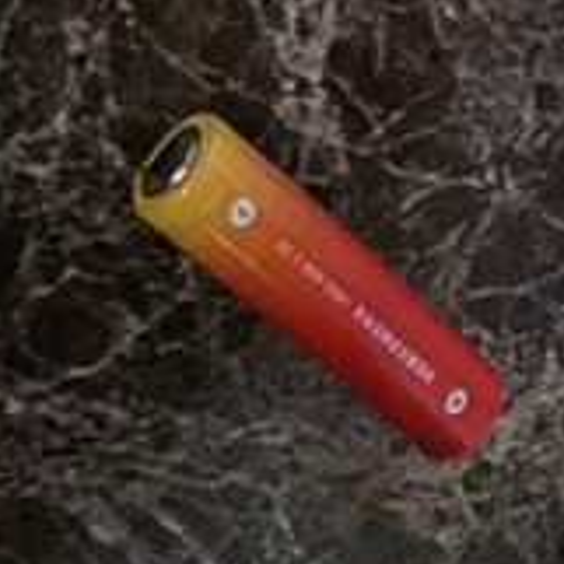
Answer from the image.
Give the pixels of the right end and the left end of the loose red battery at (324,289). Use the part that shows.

(492,435) and (153,150)

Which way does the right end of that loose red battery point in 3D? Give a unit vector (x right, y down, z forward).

(0.67, 0.53, 0.52)

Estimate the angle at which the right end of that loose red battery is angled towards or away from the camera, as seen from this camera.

Away from the camera by 34°

